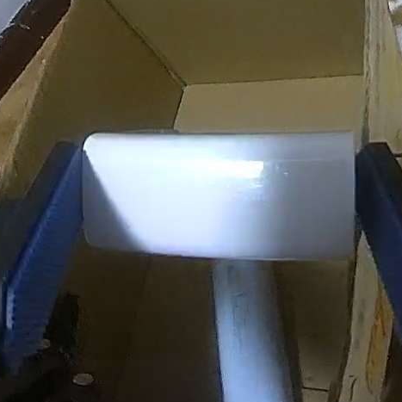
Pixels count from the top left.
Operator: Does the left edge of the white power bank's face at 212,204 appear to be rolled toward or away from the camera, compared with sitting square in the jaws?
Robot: Away
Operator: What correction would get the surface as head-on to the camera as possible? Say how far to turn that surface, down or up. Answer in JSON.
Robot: {"turn": "up", "degrees": 18}
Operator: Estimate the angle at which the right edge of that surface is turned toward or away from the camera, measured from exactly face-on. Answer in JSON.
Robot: {"direction": "toward", "degrees": 14}
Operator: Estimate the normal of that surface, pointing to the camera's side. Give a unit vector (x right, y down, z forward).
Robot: x=-0.25, y=0.30, z=-0.92
